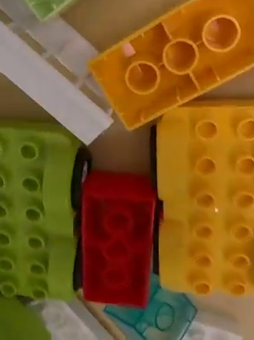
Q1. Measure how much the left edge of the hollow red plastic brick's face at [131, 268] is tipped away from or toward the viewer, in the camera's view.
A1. 8° away.

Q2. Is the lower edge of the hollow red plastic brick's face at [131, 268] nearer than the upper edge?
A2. No.

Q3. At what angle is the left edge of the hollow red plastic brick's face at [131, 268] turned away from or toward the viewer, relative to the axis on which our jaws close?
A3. 7° away.

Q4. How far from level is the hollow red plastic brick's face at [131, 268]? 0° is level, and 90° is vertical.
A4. 7°.

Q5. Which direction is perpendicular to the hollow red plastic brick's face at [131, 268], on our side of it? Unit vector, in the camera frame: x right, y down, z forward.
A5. [-0.12, 0.38, -0.92]

